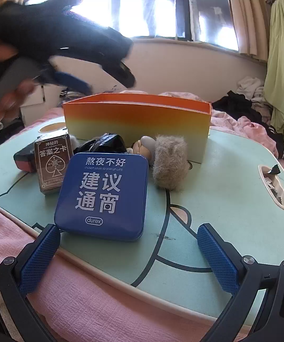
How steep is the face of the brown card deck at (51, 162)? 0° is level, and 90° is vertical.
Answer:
44°
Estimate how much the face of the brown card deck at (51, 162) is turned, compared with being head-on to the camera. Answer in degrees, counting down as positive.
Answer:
-17
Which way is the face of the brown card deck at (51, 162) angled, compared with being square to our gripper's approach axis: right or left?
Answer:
right
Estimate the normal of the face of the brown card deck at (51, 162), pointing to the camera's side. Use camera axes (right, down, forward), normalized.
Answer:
x=0.36, y=-0.23, z=-0.90
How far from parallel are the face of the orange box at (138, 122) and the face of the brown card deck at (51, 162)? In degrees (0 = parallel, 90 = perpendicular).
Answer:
66°
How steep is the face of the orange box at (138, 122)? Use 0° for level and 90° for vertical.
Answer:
85°
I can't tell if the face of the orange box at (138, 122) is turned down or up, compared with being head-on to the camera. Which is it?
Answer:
down
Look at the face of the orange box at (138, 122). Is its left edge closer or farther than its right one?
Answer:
farther
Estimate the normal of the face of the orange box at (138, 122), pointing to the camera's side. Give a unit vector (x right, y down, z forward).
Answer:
x=-0.33, y=0.59, z=-0.74
